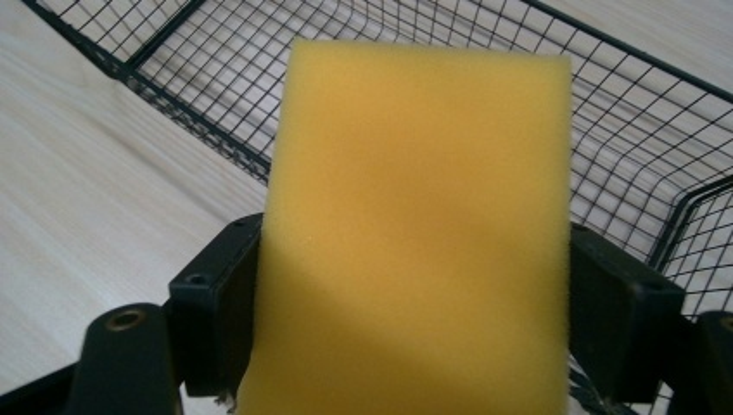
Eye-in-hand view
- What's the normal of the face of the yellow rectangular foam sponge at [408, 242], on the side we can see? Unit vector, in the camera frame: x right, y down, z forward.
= x=-0.04, y=-0.11, z=-0.99
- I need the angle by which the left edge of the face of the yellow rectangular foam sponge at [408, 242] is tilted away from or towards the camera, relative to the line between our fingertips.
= Away by 3°
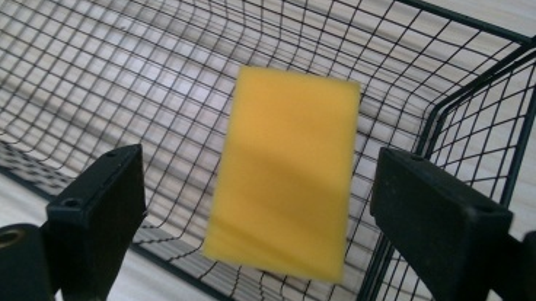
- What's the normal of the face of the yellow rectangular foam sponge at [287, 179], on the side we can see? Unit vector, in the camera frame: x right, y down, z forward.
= x=0.05, y=-0.24, z=-0.97
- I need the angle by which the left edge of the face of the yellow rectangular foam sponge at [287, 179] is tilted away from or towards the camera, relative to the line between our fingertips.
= Away by 5°
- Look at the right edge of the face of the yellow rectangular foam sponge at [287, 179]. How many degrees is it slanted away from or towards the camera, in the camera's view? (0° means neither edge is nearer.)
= Away by 6°
